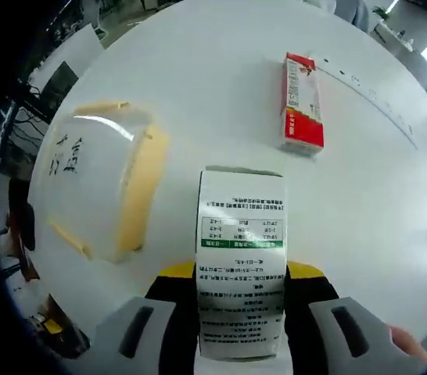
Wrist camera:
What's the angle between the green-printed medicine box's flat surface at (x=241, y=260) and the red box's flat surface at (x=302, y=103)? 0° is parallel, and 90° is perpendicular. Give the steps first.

Normal (right, down, forward): (-0.04, -0.26, -0.97)
Other normal: (-0.08, -0.17, -0.98)
Result: 5°

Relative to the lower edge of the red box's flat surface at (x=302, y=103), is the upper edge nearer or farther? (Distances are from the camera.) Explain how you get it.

Normal (right, down, forward): (-0.08, -0.17, -0.98)
Result: farther

